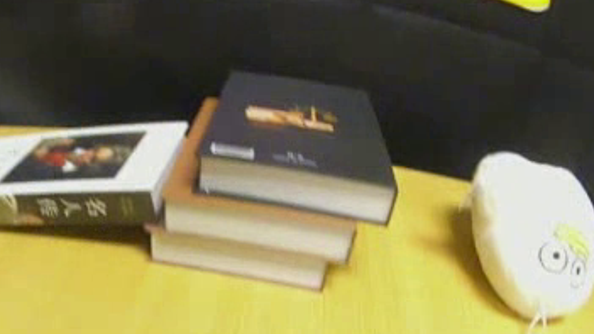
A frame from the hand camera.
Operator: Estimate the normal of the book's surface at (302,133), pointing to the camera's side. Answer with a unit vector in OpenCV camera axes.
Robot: [0.14, -0.88, -0.45]
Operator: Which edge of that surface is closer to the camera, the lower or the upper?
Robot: Lower
